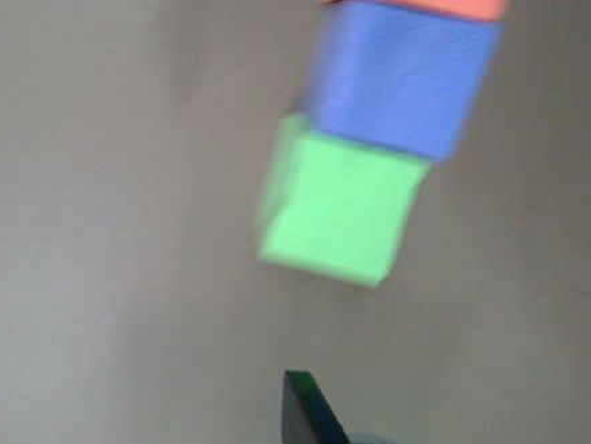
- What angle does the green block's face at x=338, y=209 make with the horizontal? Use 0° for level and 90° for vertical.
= 5°
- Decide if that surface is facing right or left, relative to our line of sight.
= right
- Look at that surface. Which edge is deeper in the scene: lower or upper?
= lower
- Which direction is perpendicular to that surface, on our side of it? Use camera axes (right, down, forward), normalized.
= [0.19, 0.26, -0.95]
